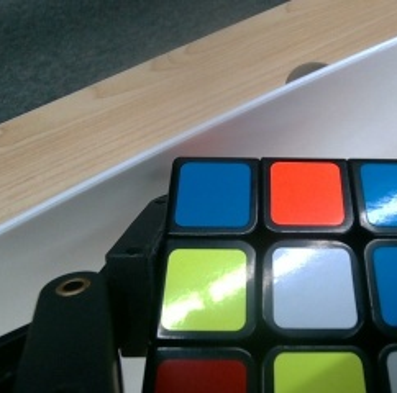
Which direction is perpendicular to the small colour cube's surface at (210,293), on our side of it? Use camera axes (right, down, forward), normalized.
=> [-0.12, -0.51, -0.85]
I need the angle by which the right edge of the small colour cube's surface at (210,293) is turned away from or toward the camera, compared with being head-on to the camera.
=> 6° toward the camera.
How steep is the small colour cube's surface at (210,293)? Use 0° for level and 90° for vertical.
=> 11°.
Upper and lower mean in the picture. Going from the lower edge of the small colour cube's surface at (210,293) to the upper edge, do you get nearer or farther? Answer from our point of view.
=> Farther.
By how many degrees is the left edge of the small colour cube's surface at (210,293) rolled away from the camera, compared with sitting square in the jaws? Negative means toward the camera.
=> -1
